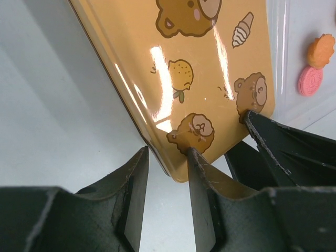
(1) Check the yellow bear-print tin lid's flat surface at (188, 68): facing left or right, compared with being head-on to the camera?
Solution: Right.
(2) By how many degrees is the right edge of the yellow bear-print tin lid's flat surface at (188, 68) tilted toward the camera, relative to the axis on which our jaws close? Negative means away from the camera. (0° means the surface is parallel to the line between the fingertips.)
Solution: -25
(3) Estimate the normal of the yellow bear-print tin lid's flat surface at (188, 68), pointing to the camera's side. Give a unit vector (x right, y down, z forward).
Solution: [0.42, 0.32, -0.85]
